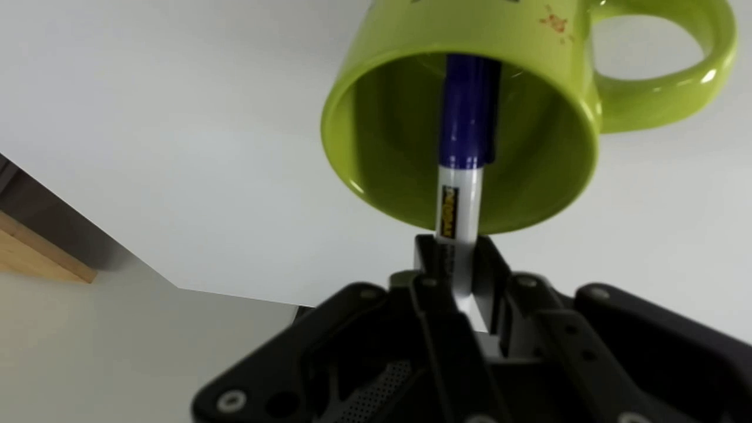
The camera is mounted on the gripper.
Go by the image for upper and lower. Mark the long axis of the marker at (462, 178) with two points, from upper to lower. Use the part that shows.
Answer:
(473, 54) and (450, 295)
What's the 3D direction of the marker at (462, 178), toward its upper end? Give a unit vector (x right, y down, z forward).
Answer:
x=0.03, y=-0.95, z=-0.31
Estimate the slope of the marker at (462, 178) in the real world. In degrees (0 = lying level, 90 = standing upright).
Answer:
37 degrees.
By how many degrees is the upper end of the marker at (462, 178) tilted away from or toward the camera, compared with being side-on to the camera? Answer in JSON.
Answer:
{"direction": "toward", "degrees": 14}
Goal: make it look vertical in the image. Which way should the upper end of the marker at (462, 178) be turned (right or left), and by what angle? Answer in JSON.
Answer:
{"turn": "left", "degrees": 5}
